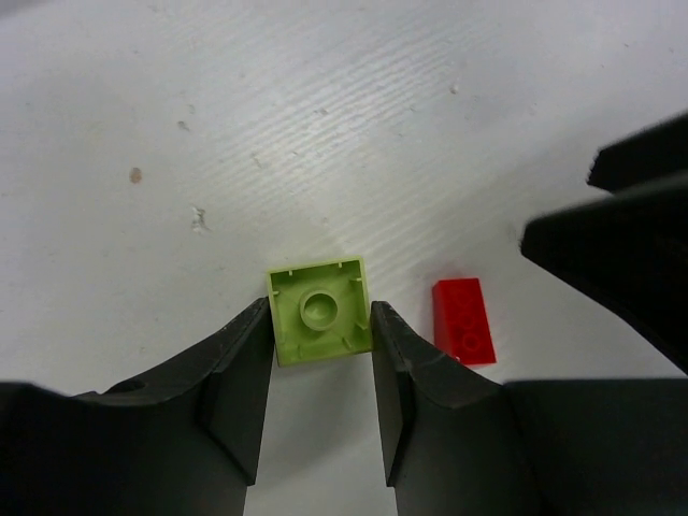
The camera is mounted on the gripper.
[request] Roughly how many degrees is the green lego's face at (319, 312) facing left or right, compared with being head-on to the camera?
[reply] right by 4°
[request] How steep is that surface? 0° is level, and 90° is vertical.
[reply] 4°
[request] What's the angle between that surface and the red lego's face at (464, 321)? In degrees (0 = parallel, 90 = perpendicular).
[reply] 17°
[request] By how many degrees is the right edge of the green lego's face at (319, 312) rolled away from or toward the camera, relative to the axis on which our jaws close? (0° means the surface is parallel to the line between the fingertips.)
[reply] away by 8°
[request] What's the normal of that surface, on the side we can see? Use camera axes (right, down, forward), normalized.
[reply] x=0.13, y=-0.08, z=-0.99
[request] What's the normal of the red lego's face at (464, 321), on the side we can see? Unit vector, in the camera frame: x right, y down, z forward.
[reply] x=0.05, y=-0.37, z=-0.93
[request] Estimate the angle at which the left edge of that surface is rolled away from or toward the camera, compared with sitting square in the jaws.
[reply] toward by 3°
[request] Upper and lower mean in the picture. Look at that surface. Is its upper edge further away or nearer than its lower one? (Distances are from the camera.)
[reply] further away
